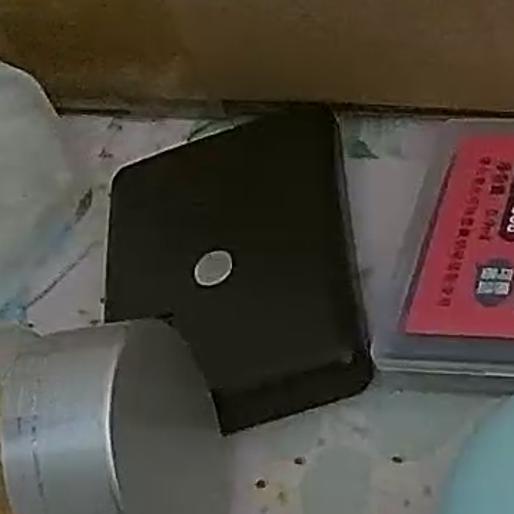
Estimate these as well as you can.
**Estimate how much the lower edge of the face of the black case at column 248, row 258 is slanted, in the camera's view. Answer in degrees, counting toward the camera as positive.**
41

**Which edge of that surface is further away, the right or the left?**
the left edge

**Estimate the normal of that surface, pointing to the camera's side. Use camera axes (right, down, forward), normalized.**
x=-0.36, y=-0.62, z=-0.70

